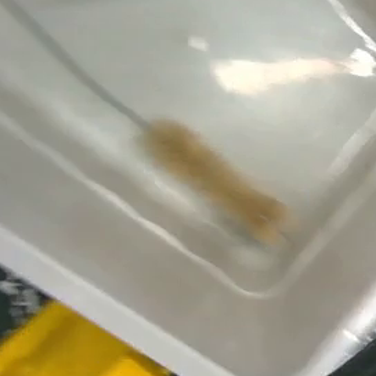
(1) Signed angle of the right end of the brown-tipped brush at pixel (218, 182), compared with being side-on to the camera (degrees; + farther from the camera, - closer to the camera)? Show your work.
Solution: Ends: right (283, 233); left (147, 125)
Axis, left to right (right, down, forward): [0.77, 0.64, 0.01]
Result: 2
